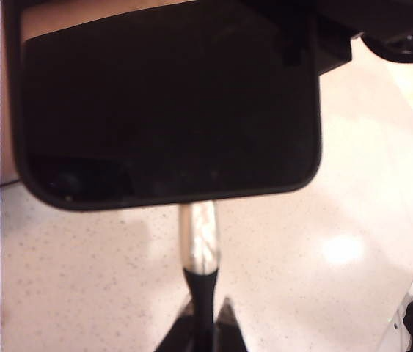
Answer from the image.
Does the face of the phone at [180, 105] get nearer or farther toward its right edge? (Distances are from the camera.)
farther

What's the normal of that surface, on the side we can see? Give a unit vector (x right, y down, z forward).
[0.28, -0.07, -0.96]

